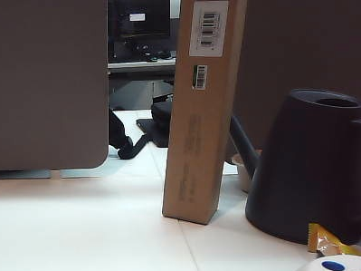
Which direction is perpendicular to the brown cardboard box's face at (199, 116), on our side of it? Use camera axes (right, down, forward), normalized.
x=-0.31, y=0.18, z=-0.94
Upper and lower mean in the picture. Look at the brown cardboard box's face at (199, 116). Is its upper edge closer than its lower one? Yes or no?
Yes
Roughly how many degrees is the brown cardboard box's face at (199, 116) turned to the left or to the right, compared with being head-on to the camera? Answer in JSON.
{"direction": "left", "degrees": 16}
